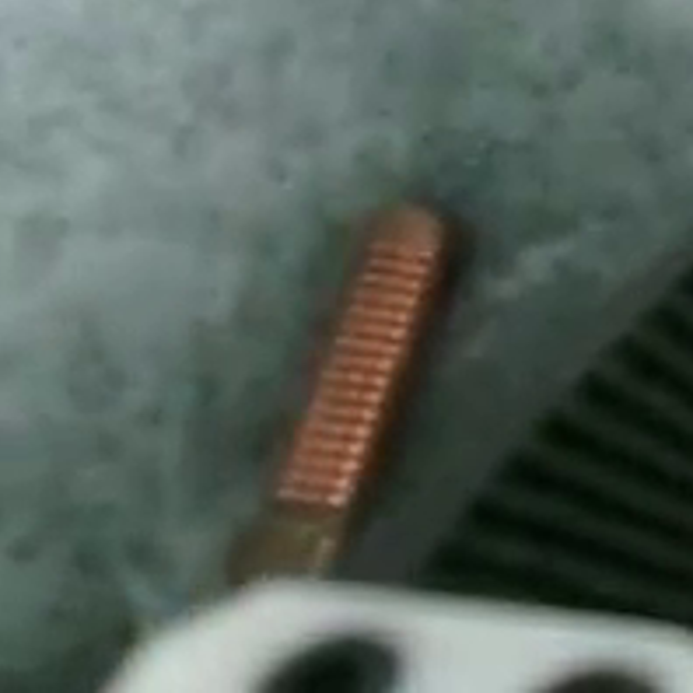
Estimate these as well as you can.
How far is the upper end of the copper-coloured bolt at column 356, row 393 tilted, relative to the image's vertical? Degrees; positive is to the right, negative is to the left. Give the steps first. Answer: Ends: upper column 425, row 210; lower column 282, row 592
Result: 21
